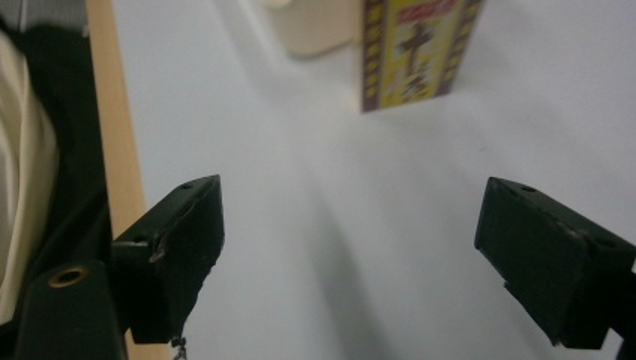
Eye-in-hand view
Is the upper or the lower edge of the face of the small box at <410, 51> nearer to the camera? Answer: The upper edge.
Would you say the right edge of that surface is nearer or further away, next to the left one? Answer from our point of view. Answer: Further away.
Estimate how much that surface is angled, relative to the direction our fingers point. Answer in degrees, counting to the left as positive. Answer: -12
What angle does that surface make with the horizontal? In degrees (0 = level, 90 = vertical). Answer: 86°.
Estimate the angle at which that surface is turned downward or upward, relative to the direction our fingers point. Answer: 43° downward.
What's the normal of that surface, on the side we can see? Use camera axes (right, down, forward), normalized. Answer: [0.15, 0.86, -0.48]
